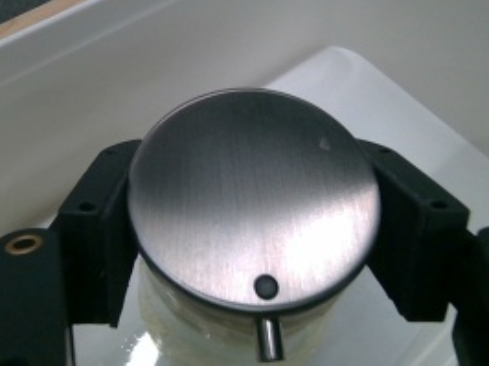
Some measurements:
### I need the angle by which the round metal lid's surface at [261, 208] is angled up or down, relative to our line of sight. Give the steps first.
Normal (right, down, forward): (0.08, -0.51, -0.86)
Result: up by 27 degrees

